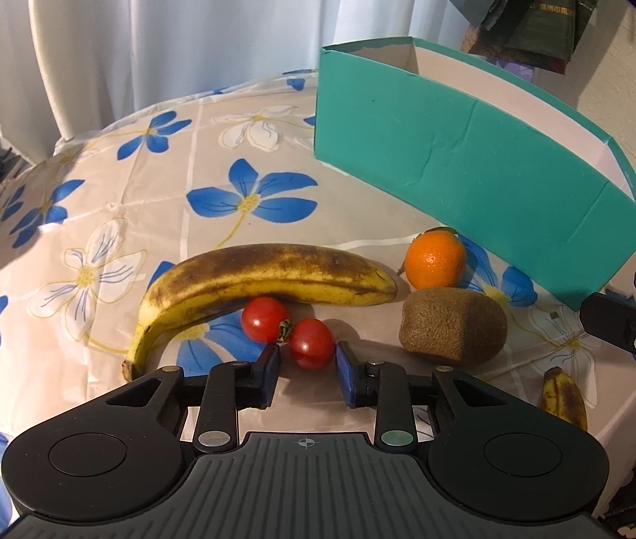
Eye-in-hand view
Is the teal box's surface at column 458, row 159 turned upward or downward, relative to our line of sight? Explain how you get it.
Normal (right, down, forward): x=-0.59, y=0.62, z=-0.51
Result: downward
